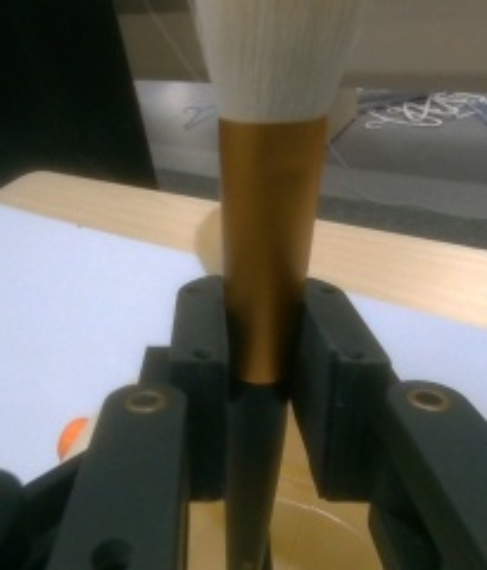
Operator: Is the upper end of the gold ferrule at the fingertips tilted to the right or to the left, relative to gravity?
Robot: Right
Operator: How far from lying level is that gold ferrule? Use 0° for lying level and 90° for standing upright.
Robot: 76°
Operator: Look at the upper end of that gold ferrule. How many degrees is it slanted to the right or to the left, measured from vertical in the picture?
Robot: 3° right
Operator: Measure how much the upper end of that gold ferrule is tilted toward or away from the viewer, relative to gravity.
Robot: 11° away
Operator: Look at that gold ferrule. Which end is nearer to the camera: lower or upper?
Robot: Upper
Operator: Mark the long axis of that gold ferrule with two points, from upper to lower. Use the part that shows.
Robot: x=271, y=116 and x=259, y=382
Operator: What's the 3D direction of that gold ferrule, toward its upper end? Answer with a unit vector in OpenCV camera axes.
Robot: x=0.02, y=-0.89, z=-0.46
